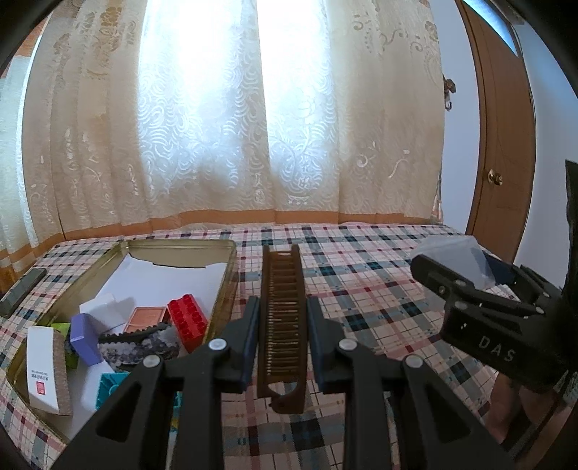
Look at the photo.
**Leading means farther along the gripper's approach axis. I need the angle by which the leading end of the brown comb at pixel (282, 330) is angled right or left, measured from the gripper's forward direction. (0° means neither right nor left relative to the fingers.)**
0 degrees

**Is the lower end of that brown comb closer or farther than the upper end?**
closer

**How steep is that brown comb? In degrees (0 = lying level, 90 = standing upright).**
18 degrees

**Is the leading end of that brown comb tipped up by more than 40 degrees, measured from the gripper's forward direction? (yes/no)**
no

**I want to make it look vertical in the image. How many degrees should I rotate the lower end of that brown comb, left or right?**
turn it 1 degree left

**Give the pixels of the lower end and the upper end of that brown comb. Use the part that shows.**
(283, 414) and (281, 244)

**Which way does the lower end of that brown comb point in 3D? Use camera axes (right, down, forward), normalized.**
x=0.03, y=0.66, z=-0.75

